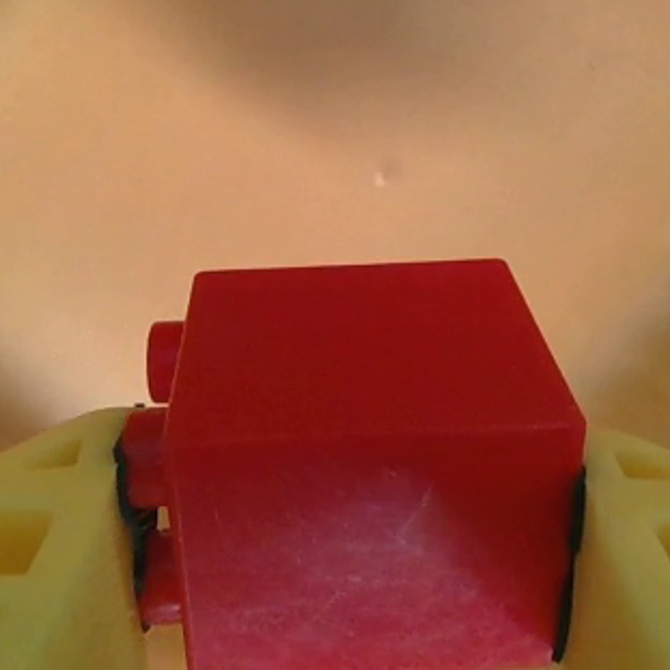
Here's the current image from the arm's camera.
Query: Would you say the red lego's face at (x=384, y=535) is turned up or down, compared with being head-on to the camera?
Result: Down.
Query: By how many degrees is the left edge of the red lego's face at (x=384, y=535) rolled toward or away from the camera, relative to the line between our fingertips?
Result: Toward the camera by 5°.
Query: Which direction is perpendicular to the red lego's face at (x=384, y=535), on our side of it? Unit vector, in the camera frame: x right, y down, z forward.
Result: x=0.07, y=0.48, z=-0.88
